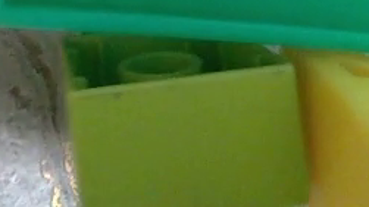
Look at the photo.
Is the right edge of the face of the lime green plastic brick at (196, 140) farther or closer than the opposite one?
Farther.

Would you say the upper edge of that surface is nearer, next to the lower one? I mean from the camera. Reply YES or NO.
YES

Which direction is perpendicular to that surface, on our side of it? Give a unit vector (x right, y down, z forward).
[0.24, 0.36, -0.90]

